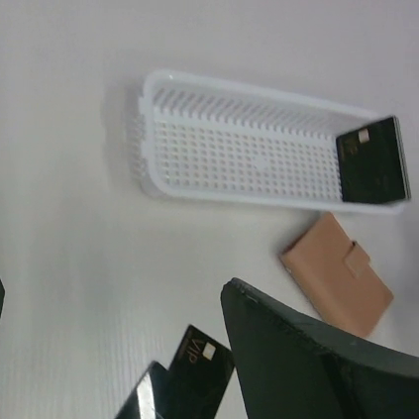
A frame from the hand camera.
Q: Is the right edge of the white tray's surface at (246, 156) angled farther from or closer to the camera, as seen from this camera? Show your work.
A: Normal (right, down, forward): (0.54, -0.25, -0.80)
Result: farther
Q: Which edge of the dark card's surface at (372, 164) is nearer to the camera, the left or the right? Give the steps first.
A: Normal (right, down, forward): (-0.65, -0.18, -0.74)
Result: right
